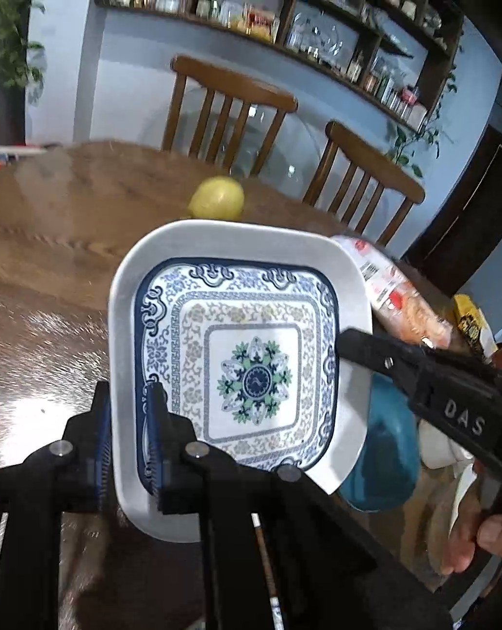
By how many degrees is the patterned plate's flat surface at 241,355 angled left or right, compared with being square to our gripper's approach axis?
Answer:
5° right.
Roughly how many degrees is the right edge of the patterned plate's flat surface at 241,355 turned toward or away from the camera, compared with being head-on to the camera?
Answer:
26° away from the camera.
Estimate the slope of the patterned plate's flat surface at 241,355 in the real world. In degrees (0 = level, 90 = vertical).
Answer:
26°.
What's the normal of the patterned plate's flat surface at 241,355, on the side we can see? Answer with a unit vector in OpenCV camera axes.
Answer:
(0.47, -0.15, -0.87)
